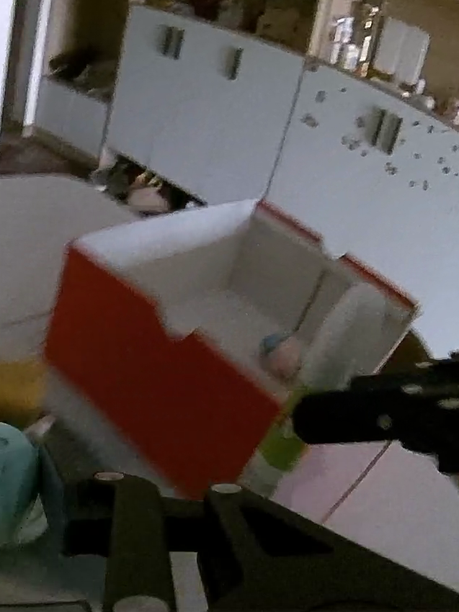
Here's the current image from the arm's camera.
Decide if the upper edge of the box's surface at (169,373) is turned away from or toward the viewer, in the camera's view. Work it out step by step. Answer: Normal (right, down, forward): [-0.49, 0.24, -0.84]
Result: toward the viewer
